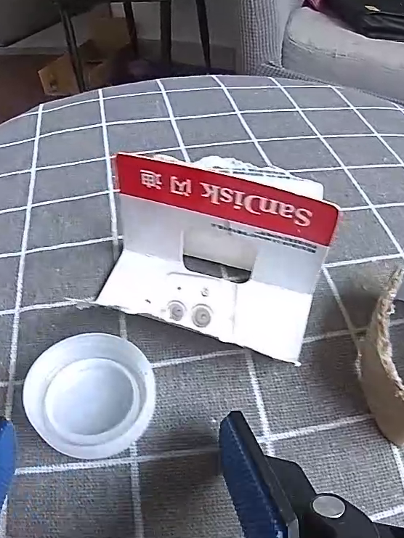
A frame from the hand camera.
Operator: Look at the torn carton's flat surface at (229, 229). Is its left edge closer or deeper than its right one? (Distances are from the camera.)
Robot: Deeper
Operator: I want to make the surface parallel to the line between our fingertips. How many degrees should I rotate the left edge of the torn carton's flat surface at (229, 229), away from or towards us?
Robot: Turn it 24° towards us
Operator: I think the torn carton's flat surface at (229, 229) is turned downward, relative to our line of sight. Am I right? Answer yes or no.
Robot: Yes
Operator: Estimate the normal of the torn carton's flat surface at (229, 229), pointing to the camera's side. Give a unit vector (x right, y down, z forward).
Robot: x=-0.30, y=0.70, z=-0.65
